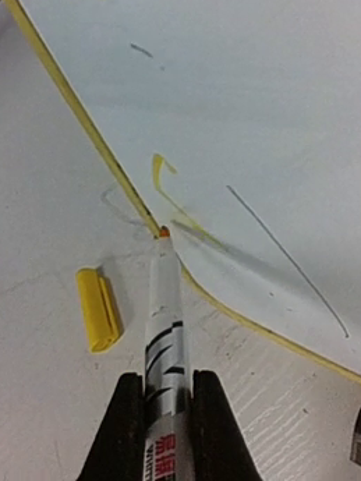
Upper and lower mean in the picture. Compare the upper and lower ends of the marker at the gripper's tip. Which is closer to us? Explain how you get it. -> Ends: upper (165,227); lower (167,480)
Axis, lower to upper (right, down, forward): (-0.03, -0.60, 0.80)
Result: the lower end
